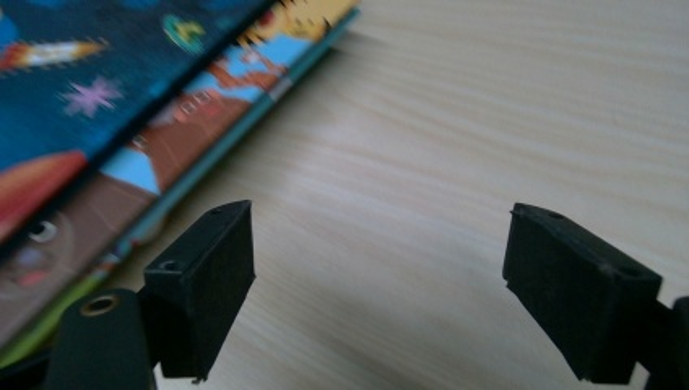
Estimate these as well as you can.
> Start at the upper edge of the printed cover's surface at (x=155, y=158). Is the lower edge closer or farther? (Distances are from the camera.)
closer
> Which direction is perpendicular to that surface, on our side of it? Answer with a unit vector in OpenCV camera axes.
(-0.02, -0.51, -0.86)
